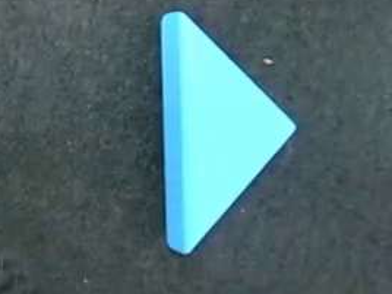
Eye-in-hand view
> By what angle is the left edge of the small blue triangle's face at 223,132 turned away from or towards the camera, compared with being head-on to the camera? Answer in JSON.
{"direction": "towards", "degrees": 28}
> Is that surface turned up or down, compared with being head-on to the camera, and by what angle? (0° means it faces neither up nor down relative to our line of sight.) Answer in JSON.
{"direction": "down", "degrees": 6}
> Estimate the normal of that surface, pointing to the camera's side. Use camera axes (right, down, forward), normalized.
x=0.44, y=0.11, z=-0.89
